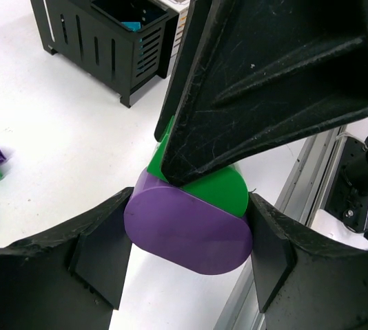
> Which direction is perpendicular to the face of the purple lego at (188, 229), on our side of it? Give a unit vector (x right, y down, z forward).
x=-0.05, y=0.36, z=-0.93
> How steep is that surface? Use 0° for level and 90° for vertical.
54°
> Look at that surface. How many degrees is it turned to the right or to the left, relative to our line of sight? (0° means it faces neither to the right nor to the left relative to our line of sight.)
to the left by 2°
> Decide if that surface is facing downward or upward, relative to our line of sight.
downward
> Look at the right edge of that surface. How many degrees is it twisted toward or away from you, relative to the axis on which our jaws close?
away from me by 1°
